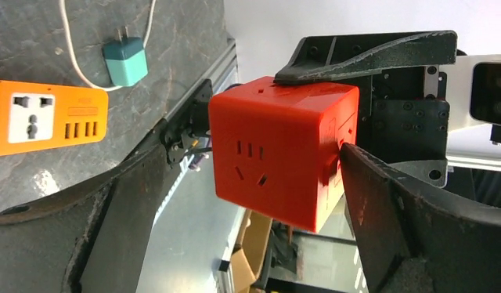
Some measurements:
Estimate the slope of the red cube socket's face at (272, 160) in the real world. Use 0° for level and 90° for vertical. 72°
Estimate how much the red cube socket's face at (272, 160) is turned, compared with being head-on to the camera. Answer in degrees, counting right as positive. -32
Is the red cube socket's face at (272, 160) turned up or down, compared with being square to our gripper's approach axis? up
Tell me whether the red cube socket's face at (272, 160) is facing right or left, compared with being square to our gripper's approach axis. left
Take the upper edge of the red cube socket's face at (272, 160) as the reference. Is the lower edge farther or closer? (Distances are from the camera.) farther
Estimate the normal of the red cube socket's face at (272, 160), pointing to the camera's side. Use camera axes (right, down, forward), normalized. [-0.54, 0.36, -0.77]
